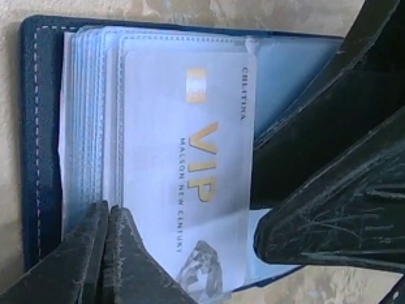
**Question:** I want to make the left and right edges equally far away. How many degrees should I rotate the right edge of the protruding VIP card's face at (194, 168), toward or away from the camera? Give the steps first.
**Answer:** Normal (right, down, forward): (0.67, 0.16, -0.73)
Result: turn it 42 degrees toward the camera

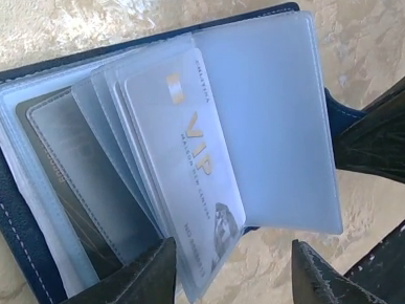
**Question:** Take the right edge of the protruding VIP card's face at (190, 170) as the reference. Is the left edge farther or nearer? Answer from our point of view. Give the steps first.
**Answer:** Normal (right, down, forward): (0.81, -0.04, -0.59)
Result: nearer

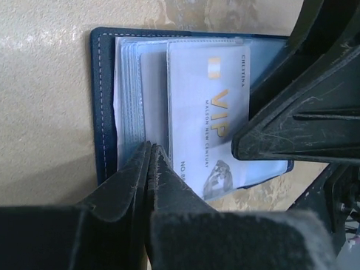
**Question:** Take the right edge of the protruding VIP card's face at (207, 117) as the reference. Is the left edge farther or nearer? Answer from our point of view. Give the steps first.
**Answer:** Normal (right, down, forward): (0.48, 0.27, -0.84)
Result: nearer

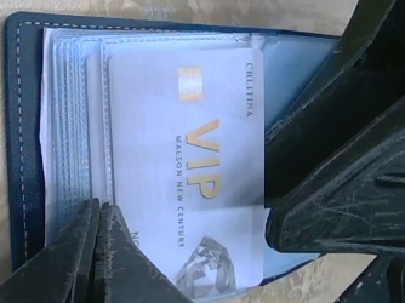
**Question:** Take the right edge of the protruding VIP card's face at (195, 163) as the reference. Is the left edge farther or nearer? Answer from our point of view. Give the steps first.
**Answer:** Normal (right, down, forward): (0.43, 0.15, -0.89)
Result: nearer

